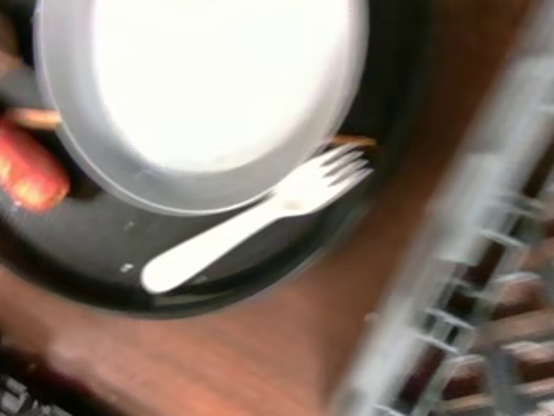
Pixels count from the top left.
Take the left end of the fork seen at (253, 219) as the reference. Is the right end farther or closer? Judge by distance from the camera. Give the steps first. Ends: right (362, 153); left (143, 286)
Axis, left to right (right, down, forward): [0.81, -0.49, -0.33]
Result: Closer.
